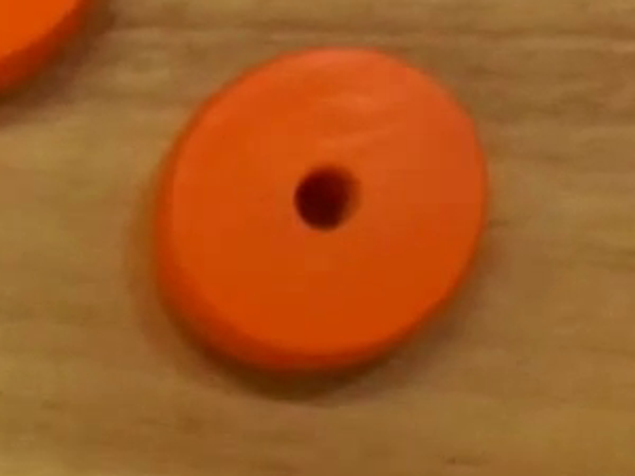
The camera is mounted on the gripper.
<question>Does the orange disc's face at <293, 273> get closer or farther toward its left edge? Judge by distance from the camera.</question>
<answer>Closer.</answer>
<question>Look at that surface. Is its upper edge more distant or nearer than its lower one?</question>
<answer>More distant.</answer>
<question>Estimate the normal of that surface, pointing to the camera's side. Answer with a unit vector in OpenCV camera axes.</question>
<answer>[0.25, -0.25, -0.94]</answer>
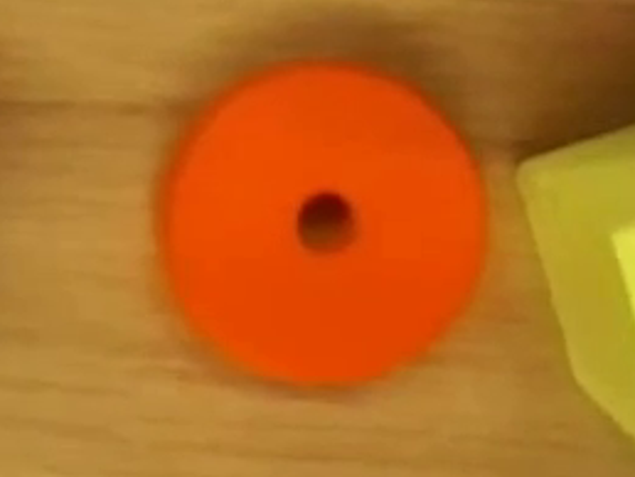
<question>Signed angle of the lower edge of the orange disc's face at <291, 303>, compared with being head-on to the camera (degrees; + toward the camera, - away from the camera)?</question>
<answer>-11</answer>
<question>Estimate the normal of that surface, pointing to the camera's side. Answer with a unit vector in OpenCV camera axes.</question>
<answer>[0.21, 0.16, -0.97]</answer>
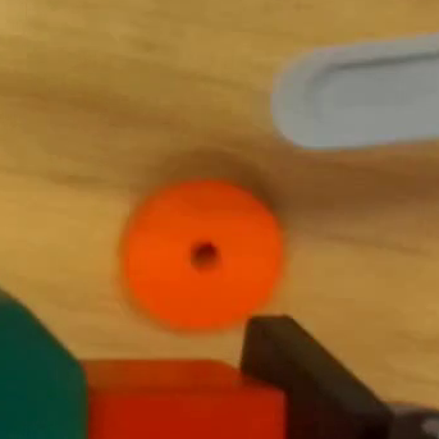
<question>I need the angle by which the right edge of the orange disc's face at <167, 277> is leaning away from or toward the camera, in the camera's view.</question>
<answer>Away by 11 degrees.</answer>
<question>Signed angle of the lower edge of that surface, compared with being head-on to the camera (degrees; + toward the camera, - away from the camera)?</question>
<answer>-14</answer>
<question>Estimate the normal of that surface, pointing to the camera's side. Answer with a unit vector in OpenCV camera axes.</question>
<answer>[0.24, 0.17, -0.96]</answer>
